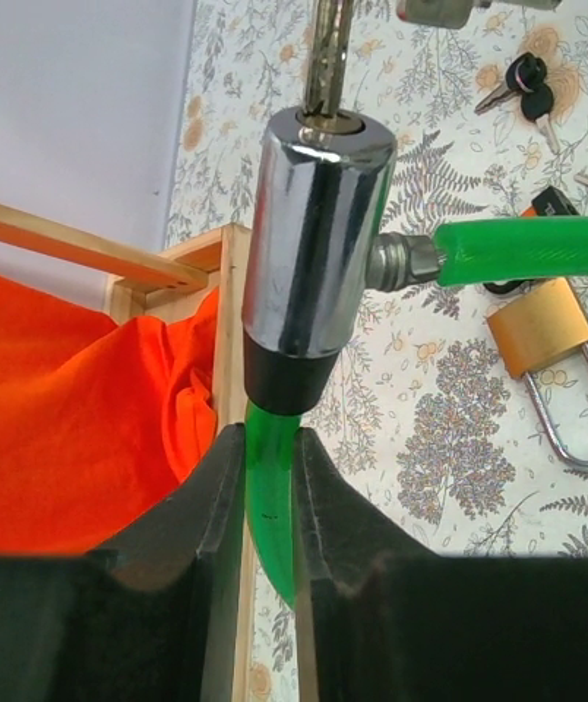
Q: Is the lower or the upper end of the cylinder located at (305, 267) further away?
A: the lower end
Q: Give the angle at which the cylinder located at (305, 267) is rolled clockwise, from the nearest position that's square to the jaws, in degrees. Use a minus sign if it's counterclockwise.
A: 7
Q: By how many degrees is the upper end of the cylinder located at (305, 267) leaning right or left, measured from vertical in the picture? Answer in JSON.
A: {"direction": "right", "degrees": 10}
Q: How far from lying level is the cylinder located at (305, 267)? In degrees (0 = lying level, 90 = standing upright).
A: 29 degrees
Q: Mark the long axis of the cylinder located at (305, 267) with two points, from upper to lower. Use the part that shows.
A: (332, 110) and (280, 414)
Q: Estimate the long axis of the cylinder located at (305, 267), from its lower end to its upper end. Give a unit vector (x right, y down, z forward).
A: x=0.13, y=-0.75, z=-0.64
